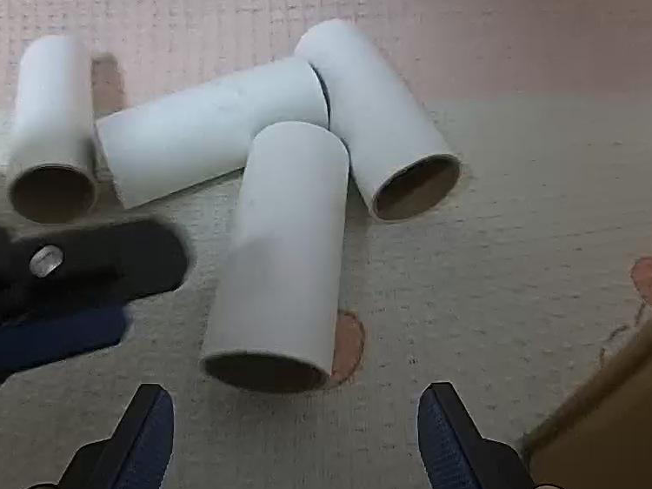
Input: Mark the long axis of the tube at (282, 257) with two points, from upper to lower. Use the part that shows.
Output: (308, 123) and (256, 391)
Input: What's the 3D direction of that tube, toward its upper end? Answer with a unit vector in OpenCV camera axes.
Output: (0.12, -0.83, 0.54)
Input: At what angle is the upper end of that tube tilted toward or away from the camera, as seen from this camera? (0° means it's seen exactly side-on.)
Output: Away from the camera by 33 degrees.
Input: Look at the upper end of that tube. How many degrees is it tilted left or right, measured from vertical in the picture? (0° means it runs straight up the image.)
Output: Right by 11 degrees.
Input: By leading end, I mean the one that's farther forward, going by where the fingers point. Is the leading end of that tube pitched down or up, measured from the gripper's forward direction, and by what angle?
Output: Up by 44 degrees.
